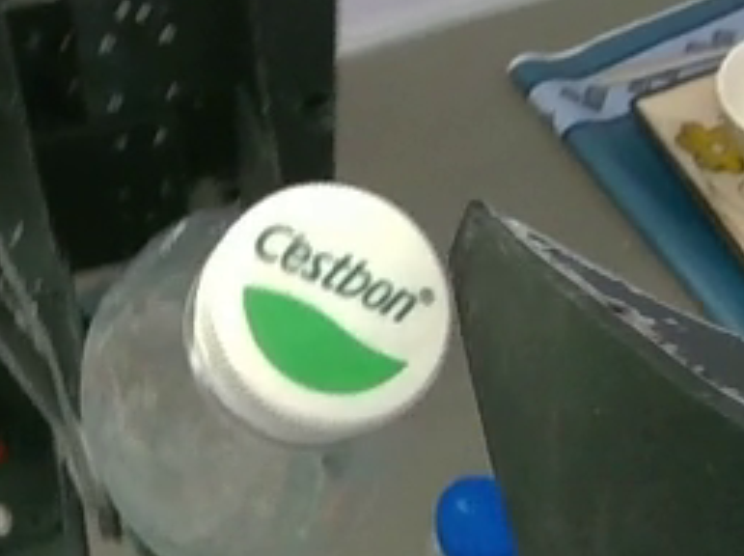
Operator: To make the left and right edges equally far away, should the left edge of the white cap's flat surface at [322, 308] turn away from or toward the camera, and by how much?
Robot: turn it 18 degrees away from the camera
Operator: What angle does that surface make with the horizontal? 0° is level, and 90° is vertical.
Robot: 31 degrees
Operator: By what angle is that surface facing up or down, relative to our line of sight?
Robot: 14 degrees up
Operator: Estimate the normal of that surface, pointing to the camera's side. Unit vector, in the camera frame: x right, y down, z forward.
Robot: [0.33, -0.25, -0.91]
